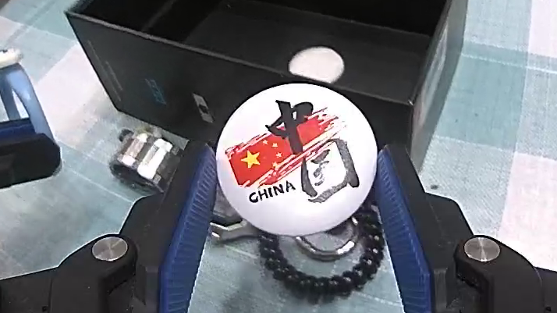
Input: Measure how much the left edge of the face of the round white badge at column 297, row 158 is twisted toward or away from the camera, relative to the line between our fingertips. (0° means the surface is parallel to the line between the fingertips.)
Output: Away by 4 degrees.
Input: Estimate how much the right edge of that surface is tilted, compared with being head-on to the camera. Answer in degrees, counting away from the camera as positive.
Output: -4
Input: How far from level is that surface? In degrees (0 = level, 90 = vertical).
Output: 18 degrees.
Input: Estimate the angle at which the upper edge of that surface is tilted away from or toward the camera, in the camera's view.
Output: Away by 17 degrees.
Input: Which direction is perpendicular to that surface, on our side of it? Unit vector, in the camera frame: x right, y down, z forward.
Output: x=-0.10, y=-0.30, z=-0.95
